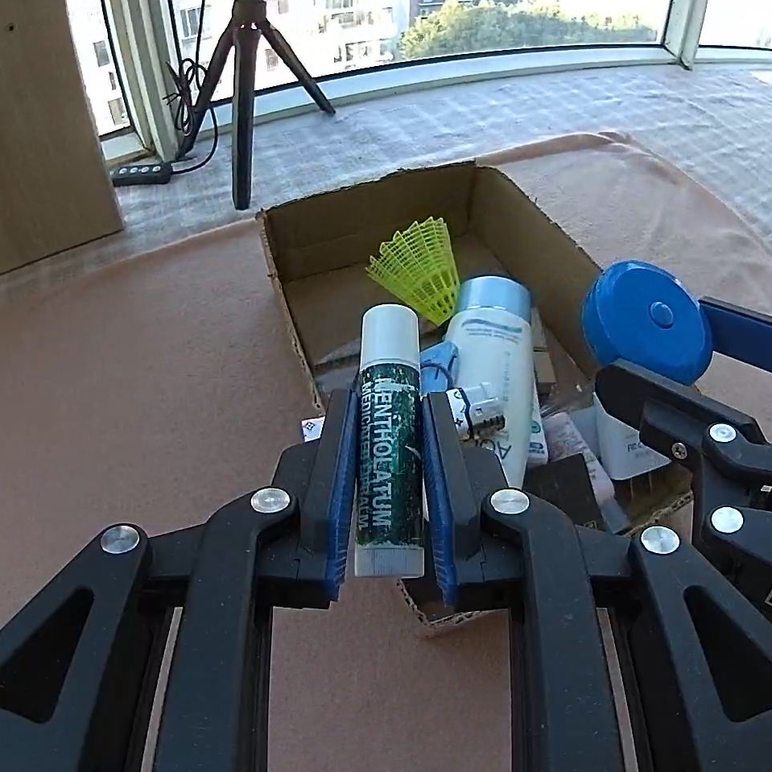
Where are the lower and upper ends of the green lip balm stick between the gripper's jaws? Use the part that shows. (x=387, y=577) and (x=390, y=304)
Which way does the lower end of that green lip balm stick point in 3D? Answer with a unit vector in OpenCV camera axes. x=-0.02, y=0.88, z=-0.47
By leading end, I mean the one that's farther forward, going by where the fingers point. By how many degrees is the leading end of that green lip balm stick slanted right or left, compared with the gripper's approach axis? 1 degree right
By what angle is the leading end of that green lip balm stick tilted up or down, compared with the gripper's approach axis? 33 degrees up
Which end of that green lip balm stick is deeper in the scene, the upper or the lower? The upper end
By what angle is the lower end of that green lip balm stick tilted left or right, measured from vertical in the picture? 1 degree left
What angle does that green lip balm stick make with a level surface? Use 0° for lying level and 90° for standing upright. 5 degrees
